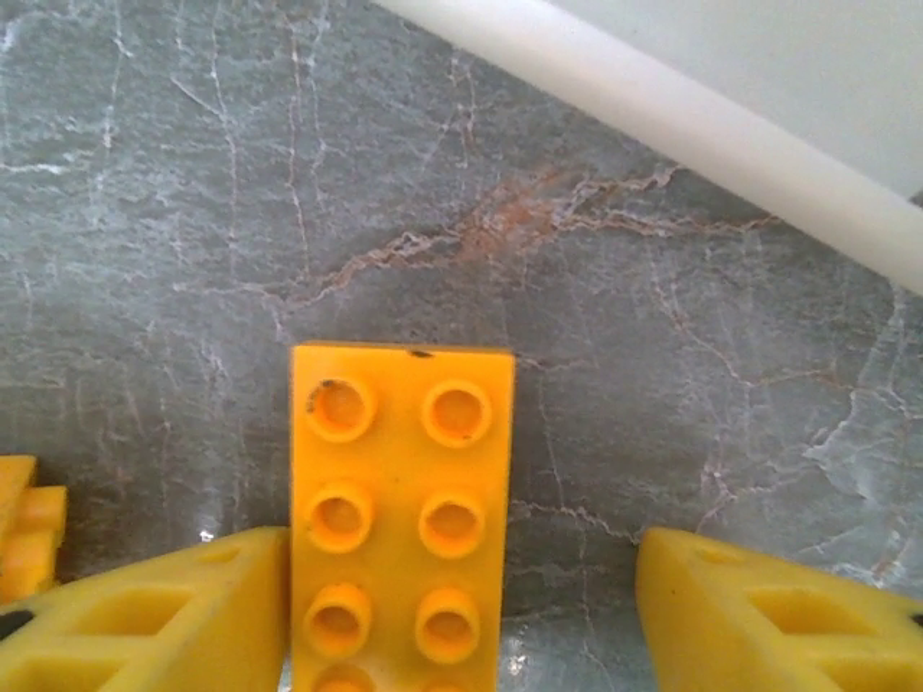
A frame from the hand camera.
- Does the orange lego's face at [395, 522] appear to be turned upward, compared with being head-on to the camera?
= no
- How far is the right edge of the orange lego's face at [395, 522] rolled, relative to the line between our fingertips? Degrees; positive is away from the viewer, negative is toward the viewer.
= 1
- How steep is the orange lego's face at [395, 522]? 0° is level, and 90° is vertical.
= 1°
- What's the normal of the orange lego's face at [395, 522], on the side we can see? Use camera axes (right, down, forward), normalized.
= (0.00, 0.11, -0.99)
